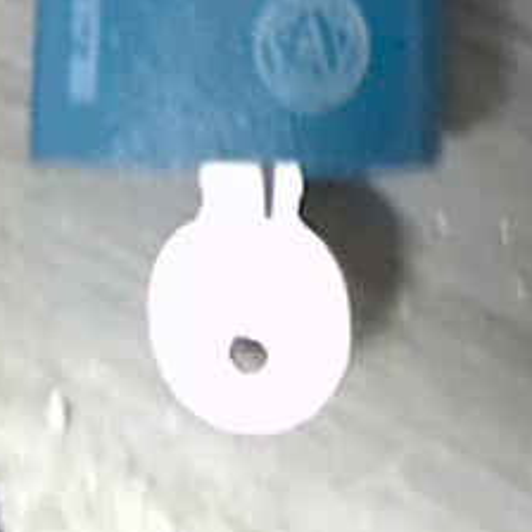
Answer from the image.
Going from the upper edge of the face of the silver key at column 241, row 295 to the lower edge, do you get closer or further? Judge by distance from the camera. Further.
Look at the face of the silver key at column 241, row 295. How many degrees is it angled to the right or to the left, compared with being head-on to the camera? To the left by 26 degrees.
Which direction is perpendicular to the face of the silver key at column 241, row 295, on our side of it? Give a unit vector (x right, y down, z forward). x=-0.40, y=0.26, z=-0.88
